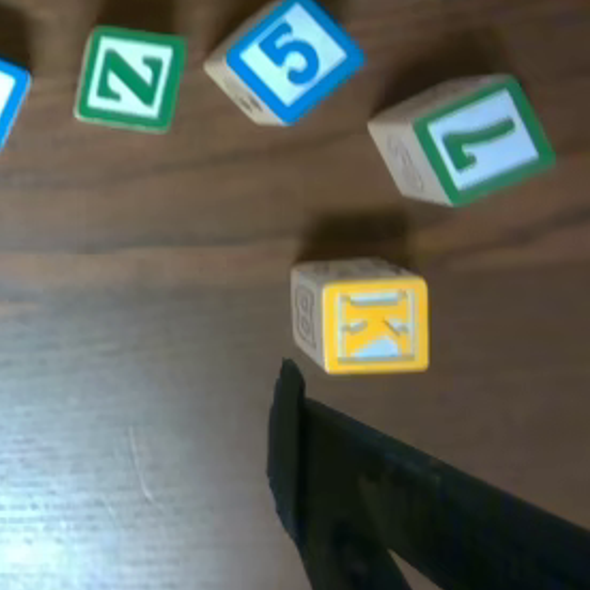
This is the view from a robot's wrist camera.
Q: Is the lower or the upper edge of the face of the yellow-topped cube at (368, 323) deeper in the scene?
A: the lower edge
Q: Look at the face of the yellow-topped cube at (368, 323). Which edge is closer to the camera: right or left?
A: the left edge
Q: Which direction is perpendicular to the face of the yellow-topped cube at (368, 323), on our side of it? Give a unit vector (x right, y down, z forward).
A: [0.29, 0.24, -0.93]
